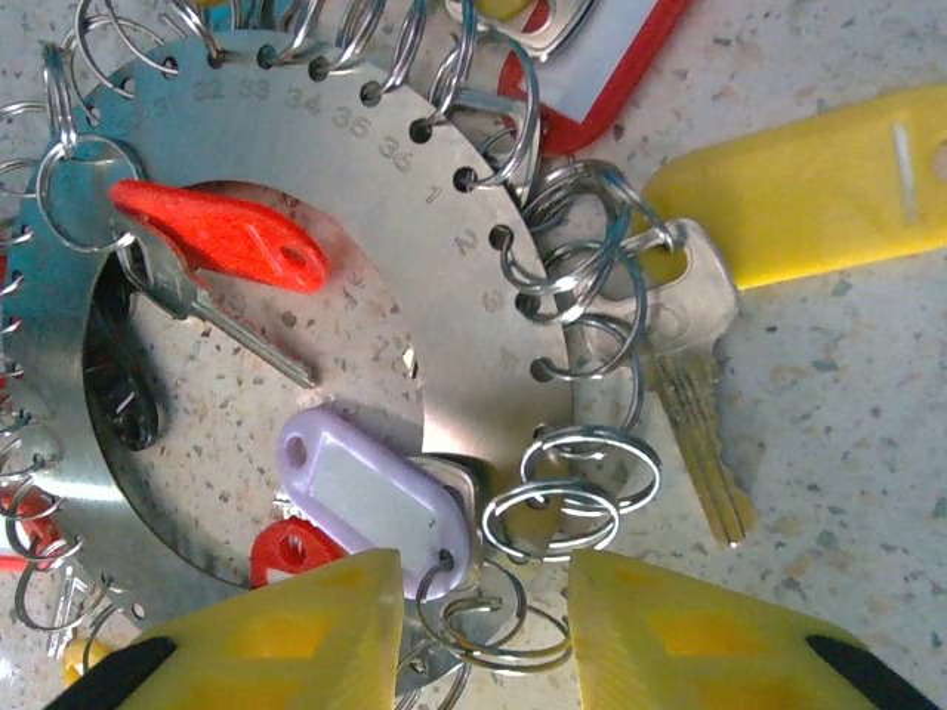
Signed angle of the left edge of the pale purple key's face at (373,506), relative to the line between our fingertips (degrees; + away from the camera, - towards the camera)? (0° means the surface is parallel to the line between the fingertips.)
23

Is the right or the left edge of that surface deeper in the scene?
left

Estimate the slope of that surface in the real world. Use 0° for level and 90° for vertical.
4°

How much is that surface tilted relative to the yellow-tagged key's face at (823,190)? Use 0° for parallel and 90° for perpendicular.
4°

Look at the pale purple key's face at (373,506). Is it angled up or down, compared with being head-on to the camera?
down

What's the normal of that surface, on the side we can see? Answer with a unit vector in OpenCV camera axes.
[-0.40, 0.07, -0.91]

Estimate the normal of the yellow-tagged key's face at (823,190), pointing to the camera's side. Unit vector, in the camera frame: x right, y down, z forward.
[-0.35, 0.12, -0.93]

